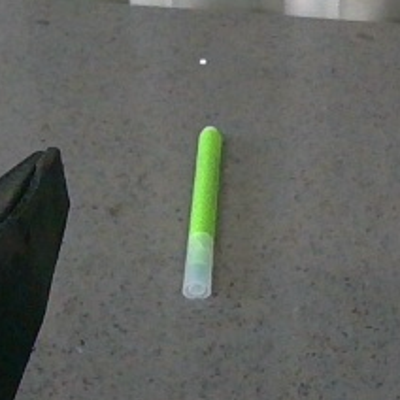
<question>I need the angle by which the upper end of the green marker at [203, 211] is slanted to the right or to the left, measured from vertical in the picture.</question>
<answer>6 deg to the right.</answer>
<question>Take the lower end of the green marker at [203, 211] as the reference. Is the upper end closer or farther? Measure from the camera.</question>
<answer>Farther.</answer>
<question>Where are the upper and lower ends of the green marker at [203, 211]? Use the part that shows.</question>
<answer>[212, 127] and [194, 299]</answer>
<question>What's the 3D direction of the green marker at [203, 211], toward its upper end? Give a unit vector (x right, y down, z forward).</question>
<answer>x=0.07, y=-0.71, z=0.70</answer>
